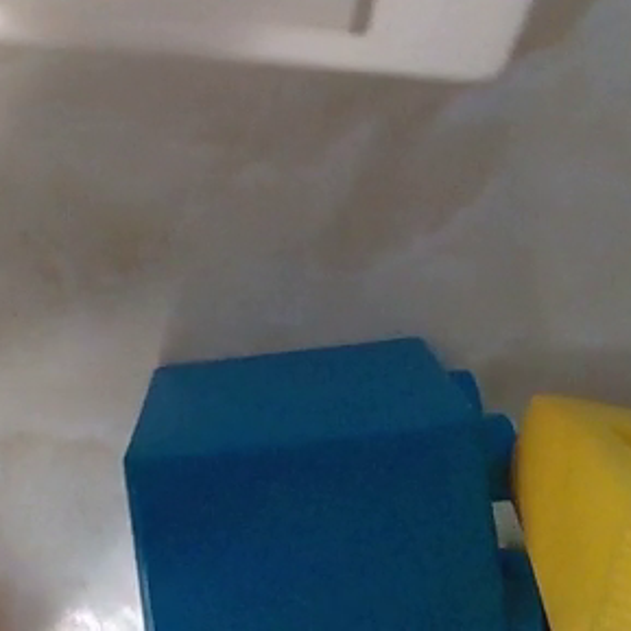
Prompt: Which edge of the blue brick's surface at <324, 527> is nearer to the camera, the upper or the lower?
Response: upper

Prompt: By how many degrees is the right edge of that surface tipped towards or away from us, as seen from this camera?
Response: 6° away

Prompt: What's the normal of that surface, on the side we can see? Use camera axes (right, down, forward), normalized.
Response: (0.10, 0.10, -0.99)

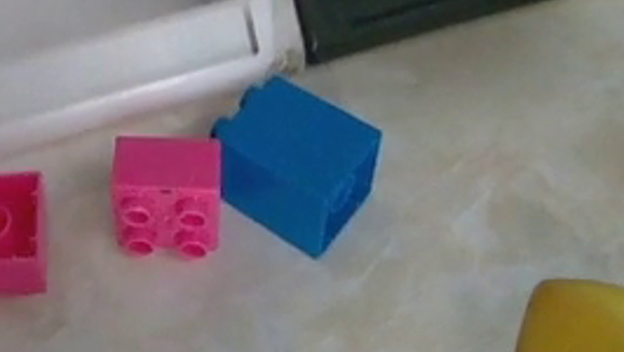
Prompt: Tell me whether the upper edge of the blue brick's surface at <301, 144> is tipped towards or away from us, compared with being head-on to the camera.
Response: away

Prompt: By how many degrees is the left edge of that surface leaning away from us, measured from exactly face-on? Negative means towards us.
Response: -5

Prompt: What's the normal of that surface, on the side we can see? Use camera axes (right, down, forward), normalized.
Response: (0.08, -0.55, -0.83)

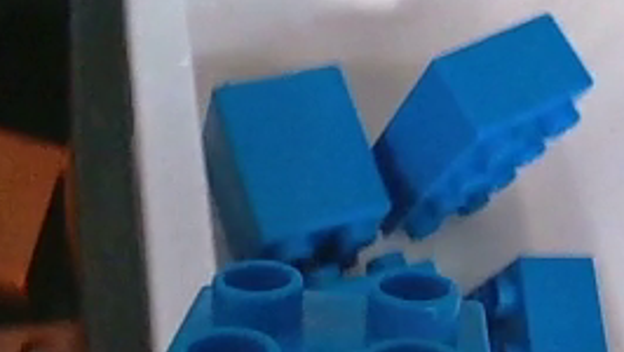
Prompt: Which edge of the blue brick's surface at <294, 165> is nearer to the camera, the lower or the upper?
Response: lower

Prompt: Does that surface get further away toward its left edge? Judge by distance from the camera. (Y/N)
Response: N

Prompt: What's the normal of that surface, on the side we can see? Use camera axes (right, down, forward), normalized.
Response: (0.19, -0.42, -0.89)

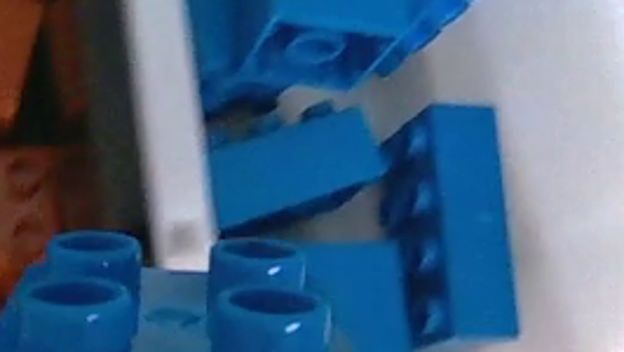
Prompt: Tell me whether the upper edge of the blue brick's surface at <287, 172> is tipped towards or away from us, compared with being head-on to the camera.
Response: away

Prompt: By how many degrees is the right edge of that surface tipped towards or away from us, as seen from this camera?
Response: 21° away

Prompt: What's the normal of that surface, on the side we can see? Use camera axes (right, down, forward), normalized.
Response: (0.37, -0.31, -0.88)

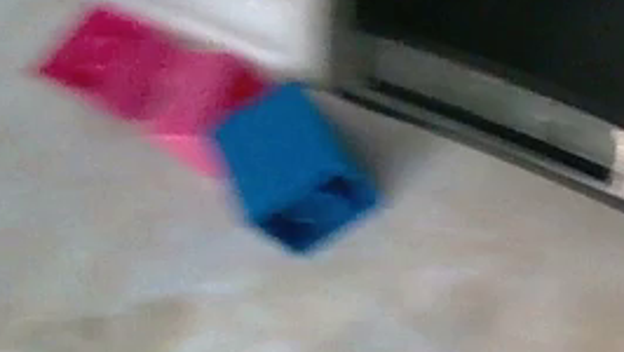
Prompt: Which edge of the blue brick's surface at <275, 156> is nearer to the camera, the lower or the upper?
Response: lower

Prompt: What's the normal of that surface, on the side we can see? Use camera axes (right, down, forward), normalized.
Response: (-0.48, -0.41, -0.78)

